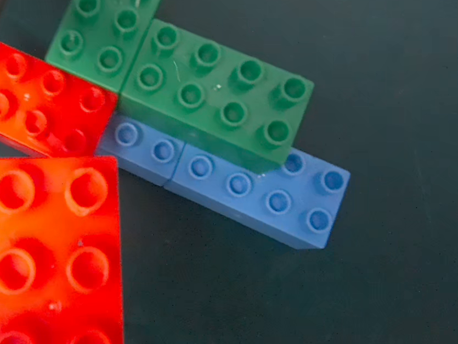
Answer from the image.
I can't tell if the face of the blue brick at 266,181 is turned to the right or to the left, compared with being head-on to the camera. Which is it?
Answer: right
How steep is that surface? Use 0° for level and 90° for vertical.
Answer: 2°
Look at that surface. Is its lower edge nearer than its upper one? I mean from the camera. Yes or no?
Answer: yes
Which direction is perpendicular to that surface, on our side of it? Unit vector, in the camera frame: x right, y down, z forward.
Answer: x=0.37, y=-0.18, z=-0.91
